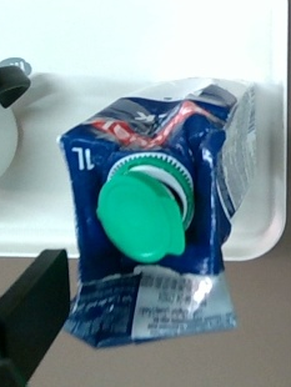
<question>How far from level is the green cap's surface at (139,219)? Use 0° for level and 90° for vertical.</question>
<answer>9 deg.</answer>
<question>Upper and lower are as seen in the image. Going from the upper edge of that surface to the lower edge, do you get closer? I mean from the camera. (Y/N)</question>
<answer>N</answer>
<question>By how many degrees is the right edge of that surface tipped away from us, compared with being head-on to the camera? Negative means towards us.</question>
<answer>-24</answer>
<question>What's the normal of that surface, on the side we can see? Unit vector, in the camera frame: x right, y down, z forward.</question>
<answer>[-0.37, 0.32, -0.87]</answer>
